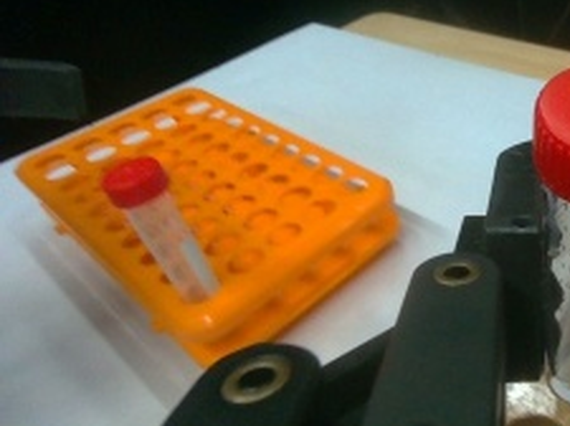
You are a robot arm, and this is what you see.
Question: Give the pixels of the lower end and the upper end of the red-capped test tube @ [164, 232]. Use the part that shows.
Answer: [204, 298] and [123, 162]

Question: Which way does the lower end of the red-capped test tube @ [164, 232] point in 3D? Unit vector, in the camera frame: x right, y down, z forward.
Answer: (0.26, 0.71, 0.65)

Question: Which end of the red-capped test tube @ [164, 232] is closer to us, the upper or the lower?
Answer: The upper end.

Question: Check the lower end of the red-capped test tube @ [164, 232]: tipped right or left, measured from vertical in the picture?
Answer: Right.

